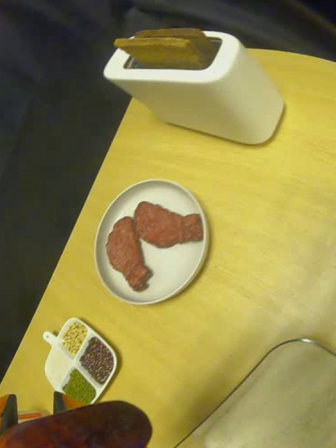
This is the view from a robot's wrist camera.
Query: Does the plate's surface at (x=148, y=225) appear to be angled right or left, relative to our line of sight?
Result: left
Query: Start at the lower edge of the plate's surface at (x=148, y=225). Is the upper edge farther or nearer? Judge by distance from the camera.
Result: farther
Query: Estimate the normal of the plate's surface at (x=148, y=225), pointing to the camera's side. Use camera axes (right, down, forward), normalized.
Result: x=-0.49, y=-0.30, z=-0.82
